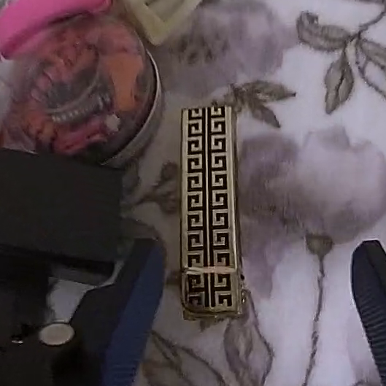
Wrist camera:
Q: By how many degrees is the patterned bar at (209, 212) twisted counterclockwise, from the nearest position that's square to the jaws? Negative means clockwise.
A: 3
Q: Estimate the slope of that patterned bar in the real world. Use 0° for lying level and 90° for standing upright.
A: 1°
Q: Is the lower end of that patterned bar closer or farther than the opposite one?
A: closer
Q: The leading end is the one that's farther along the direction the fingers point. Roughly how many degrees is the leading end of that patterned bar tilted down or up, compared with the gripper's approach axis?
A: up by 48°
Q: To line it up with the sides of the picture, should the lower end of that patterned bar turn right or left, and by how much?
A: 0°
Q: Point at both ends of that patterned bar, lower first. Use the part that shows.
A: (211, 318) and (209, 105)
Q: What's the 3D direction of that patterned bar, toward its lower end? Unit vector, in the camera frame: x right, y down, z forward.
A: [-0.01, 0.95, -0.33]
